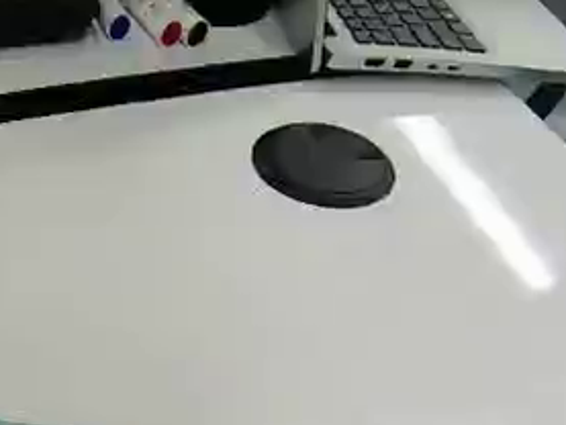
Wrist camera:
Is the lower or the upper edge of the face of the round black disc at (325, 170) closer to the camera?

The lower edge

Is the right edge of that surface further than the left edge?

Yes

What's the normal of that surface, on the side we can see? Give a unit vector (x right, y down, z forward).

(0.34, -0.77, -0.53)

